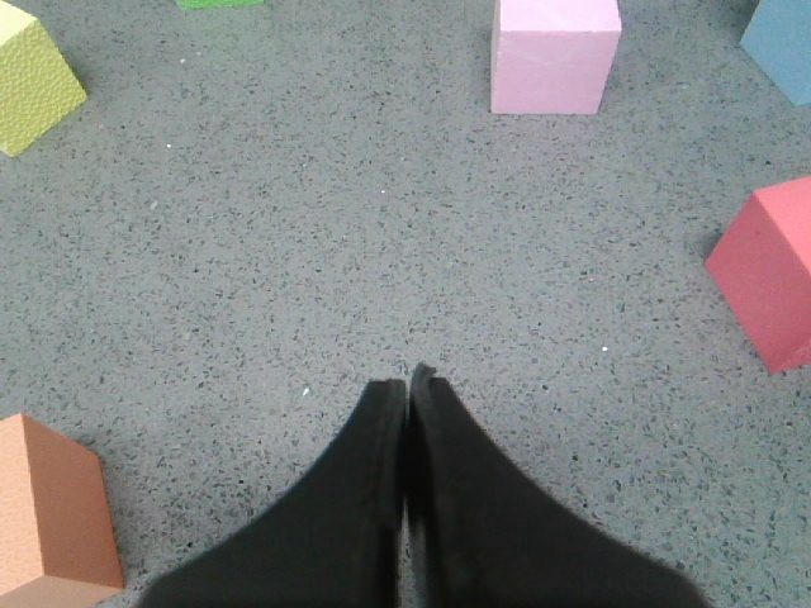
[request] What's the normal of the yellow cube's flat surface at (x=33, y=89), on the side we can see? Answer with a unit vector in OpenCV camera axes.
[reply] x=0.83, y=0.48, z=-0.30
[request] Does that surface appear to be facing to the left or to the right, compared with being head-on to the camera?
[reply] To the right.
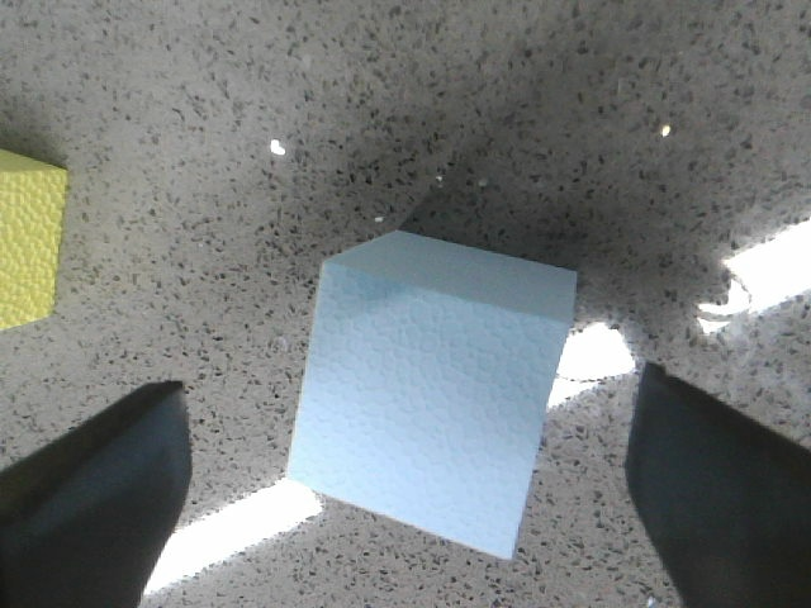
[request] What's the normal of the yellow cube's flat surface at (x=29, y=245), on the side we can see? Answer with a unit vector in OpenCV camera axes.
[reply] x=0.93, y=0.31, z=-0.20
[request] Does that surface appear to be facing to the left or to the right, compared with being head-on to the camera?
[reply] To the right.
